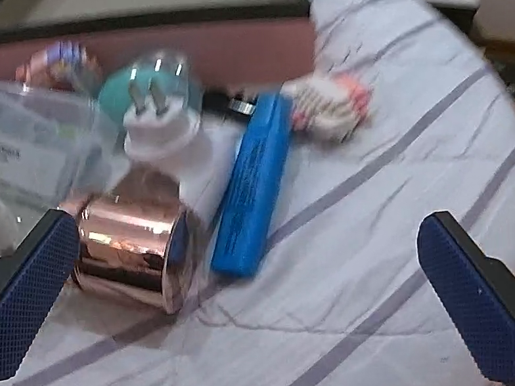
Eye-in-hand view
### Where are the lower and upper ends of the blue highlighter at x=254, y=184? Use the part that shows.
x=231, y=275 and x=276, y=93

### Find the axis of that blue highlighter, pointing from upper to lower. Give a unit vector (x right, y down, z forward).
x=-0.21, y=0.87, z=-0.45

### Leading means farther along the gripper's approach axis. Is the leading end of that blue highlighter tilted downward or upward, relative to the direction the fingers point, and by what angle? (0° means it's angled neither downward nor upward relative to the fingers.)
up by 35°

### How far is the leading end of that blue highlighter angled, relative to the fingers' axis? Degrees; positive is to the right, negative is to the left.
16

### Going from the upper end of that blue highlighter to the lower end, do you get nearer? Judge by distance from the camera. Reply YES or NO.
YES

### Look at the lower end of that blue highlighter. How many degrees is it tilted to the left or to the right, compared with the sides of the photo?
left by 14°

